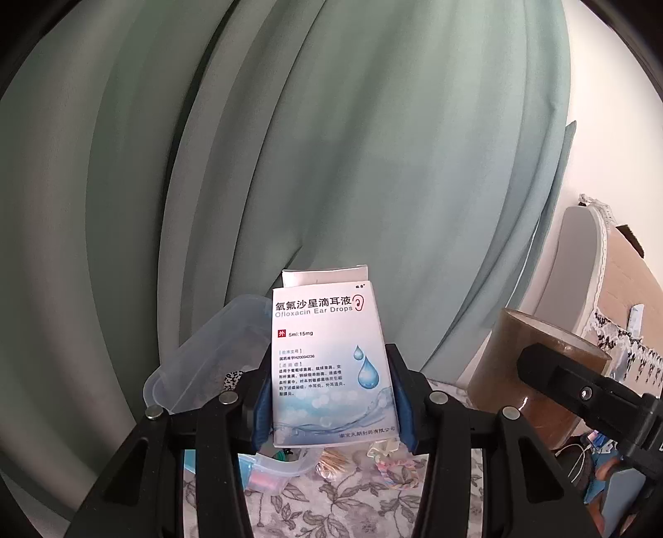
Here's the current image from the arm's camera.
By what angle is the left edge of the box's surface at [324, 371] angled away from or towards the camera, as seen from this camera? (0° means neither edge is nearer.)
Away from the camera by 3 degrees.
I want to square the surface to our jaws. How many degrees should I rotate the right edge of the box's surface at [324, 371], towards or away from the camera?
Turn it away from the camera by 3 degrees.
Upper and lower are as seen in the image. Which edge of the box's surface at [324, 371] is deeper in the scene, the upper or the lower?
The upper edge.
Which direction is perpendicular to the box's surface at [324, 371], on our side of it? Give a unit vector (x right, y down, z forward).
(-0.03, -0.60, -0.80)
